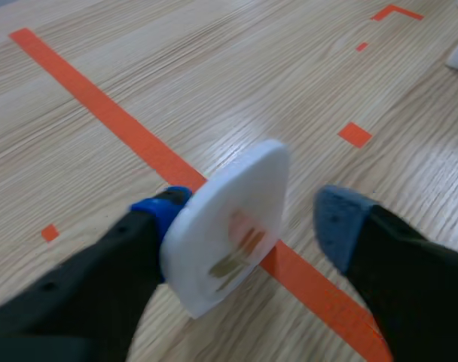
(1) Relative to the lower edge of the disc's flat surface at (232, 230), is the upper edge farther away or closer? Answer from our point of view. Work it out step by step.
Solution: Normal (right, down, forward): [0.69, 0.51, -0.51]
Result: closer
